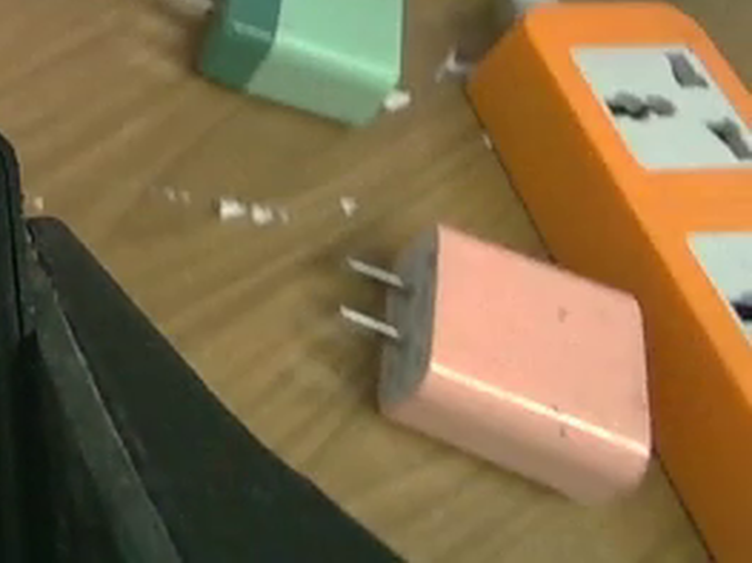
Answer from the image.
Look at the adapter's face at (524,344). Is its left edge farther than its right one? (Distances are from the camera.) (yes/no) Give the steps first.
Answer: Normal (right, down, forward): x=0.39, y=-0.41, z=-0.83
Result: No
